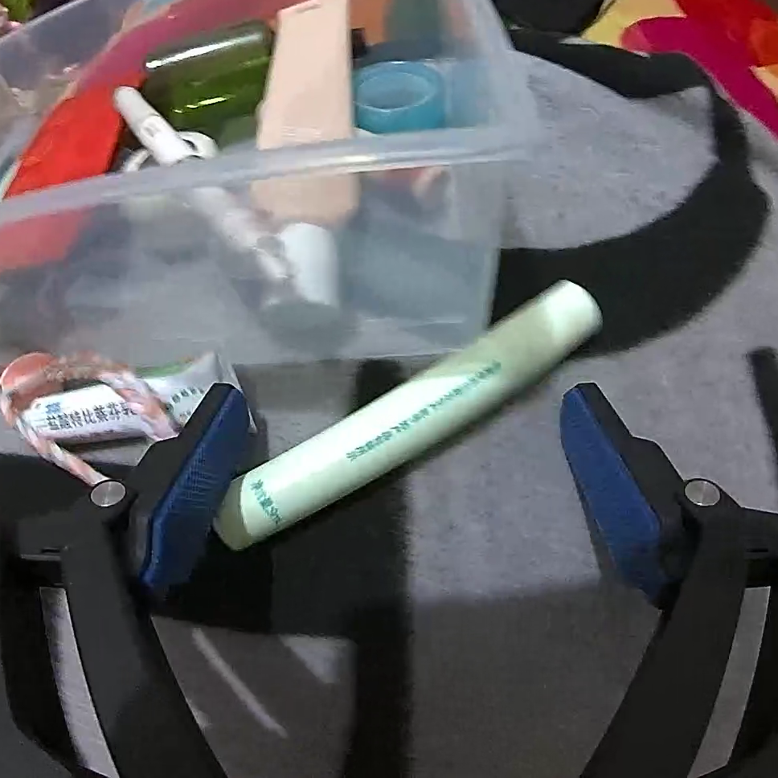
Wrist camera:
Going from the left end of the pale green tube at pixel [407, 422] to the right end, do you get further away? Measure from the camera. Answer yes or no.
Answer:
Yes.
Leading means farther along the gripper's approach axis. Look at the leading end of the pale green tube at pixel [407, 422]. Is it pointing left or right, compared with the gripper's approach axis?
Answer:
Right.
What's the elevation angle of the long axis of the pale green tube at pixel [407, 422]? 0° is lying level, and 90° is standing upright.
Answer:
3 degrees.
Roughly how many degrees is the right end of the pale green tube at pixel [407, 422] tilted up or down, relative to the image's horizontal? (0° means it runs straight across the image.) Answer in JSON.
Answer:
{"direction": "up", "degrees": 32}
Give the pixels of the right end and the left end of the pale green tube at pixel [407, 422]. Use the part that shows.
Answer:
[591, 295] and [214, 531]
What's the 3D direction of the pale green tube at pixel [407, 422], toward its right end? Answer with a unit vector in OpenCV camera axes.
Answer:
x=0.84, y=-0.52, z=0.13
